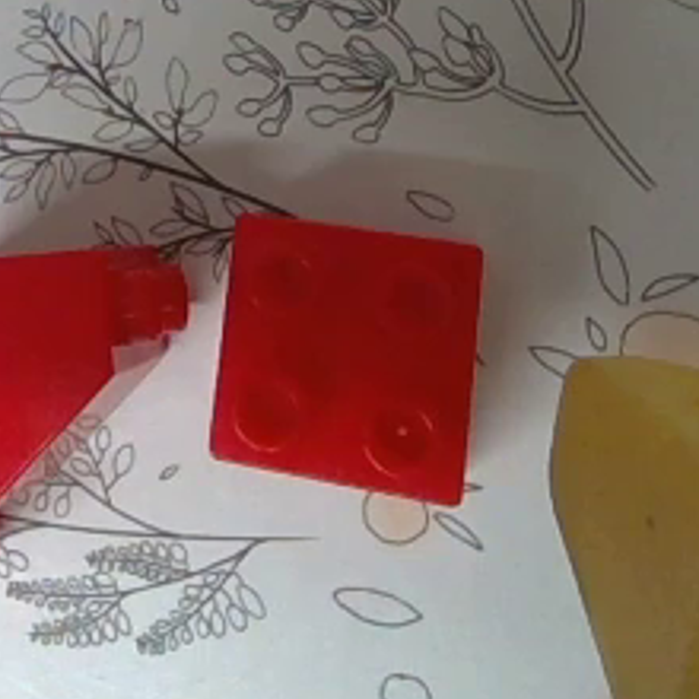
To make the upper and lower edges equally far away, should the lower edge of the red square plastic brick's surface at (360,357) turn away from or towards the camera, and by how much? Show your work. Normal (right, down, forward): [-0.03, 0.10, -0.99]
Result: turn it towards the camera by 6 degrees
